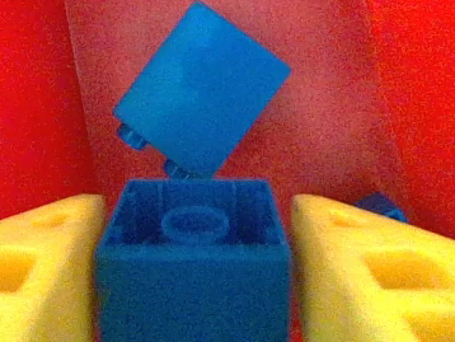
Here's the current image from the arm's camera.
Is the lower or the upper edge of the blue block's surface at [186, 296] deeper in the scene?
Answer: lower
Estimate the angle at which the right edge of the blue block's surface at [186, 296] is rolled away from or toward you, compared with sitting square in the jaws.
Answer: toward by 1°
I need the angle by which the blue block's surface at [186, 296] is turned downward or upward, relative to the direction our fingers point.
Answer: up by 19°
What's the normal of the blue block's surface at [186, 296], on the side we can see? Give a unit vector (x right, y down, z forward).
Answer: (0.04, 0.39, -0.92)
